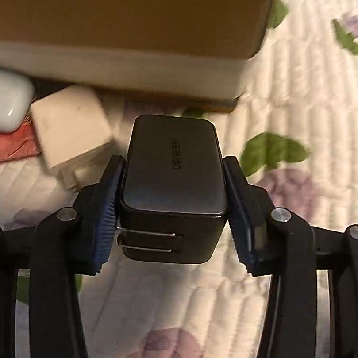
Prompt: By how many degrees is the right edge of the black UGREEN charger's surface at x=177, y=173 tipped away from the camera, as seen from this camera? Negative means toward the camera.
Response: 3

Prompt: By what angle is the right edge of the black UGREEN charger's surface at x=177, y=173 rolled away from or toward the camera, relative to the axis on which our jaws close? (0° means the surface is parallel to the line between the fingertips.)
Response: 1 degree away.

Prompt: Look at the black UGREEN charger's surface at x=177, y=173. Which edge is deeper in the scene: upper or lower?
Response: Upper.

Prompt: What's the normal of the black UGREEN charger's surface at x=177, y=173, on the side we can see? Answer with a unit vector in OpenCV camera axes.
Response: x=0.04, y=-0.64, z=-0.77

